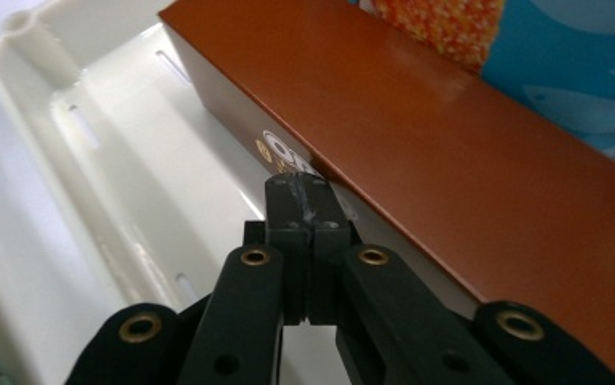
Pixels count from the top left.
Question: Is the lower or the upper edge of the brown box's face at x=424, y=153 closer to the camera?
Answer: lower

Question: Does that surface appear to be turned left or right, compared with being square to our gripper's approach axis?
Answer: left

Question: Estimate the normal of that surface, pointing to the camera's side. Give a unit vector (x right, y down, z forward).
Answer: (-0.01, -0.42, -0.91)

